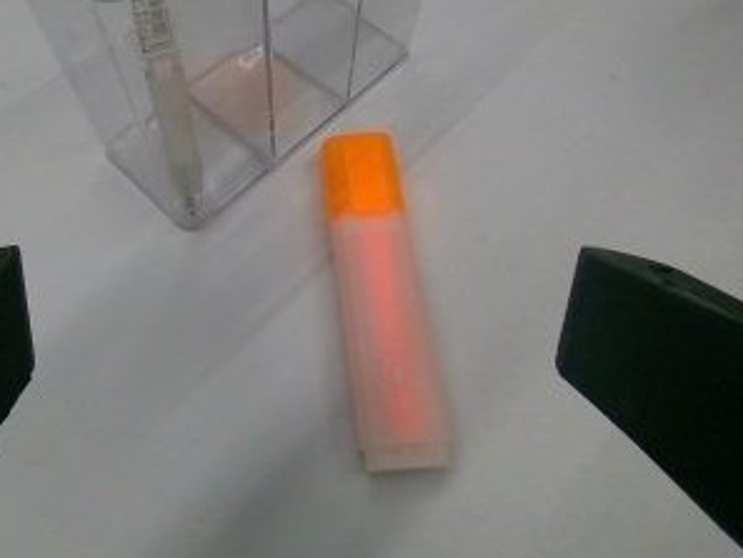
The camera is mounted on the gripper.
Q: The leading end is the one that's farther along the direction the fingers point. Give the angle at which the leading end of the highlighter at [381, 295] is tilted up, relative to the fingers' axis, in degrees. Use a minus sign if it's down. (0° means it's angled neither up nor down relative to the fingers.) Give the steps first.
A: Ends: upper [355, 131]; lower [408, 469]
Axis, lower to upper (right, down, forward): [-0.13, -0.92, 0.36]
Fingers: [-0.20, -0.34, 0.92]
Result: 48
